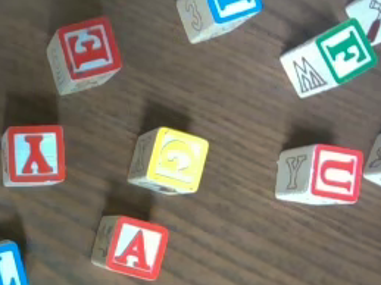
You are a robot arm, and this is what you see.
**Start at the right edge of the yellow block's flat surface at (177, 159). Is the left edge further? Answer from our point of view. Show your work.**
Normal (right, down, forward): (0.44, -0.12, -0.89)
Result: nope

